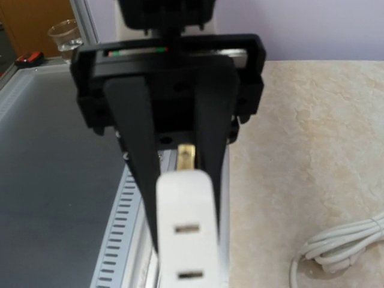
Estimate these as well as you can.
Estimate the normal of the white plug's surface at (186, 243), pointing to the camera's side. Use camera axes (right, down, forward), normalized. x=0.02, y=-0.56, z=-0.83
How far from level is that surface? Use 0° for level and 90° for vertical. 13 deg.
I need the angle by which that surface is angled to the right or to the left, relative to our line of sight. 0 deg.
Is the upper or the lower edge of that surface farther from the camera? Upper.
